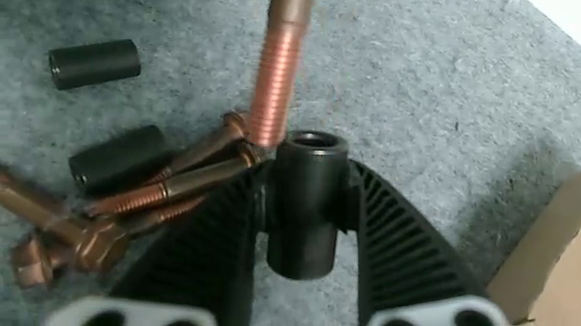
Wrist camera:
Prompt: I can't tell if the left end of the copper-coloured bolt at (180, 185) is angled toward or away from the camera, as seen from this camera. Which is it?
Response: toward

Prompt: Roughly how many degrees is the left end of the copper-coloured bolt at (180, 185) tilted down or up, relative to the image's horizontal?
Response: 18° down

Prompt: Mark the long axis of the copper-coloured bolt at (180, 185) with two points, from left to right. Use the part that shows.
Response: (86, 216) and (262, 158)

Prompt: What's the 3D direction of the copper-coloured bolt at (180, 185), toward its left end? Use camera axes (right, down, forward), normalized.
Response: [-0.81, 0.28, -0.51]

